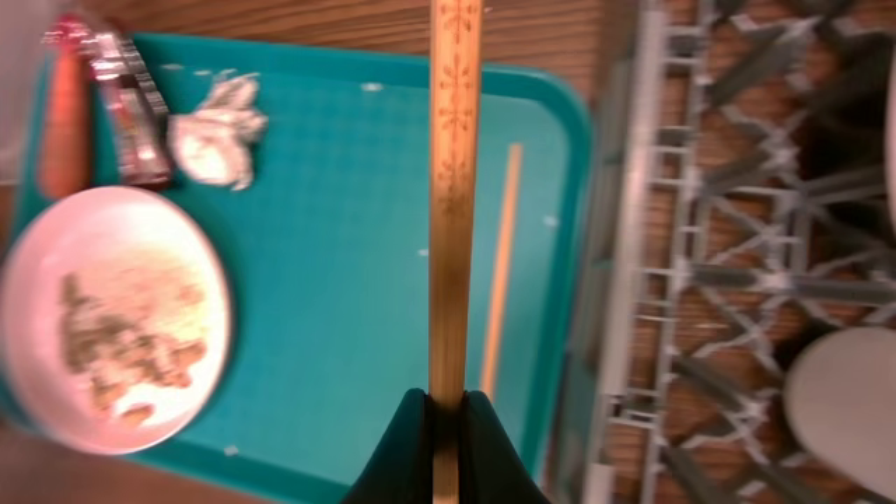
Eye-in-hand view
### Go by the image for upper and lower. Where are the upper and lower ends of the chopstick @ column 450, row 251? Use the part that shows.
column 454, row 0 and column 445, row 503

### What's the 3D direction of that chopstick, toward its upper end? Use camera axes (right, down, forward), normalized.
[0.02, -0.93, -0.36]

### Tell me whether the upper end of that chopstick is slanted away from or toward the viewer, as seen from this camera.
toward

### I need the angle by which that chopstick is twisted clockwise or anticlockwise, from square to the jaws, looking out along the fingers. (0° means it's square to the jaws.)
0°

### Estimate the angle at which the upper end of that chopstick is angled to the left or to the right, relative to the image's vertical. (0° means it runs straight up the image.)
1° right

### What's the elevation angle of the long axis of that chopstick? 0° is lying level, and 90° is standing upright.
22°

